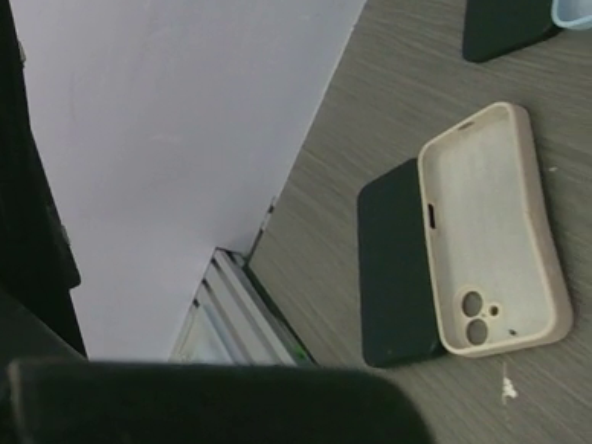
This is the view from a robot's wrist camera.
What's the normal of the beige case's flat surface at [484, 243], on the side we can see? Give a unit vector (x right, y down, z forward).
(-0.87, -0.20, -0.45)
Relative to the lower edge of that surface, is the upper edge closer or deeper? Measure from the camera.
deeper
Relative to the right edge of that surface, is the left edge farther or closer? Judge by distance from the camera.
farther
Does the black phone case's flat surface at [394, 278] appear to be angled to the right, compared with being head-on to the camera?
no
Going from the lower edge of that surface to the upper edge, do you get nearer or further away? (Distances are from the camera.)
further away
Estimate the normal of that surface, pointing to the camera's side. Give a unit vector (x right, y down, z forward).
(-0.85, -0.23, -0.47)
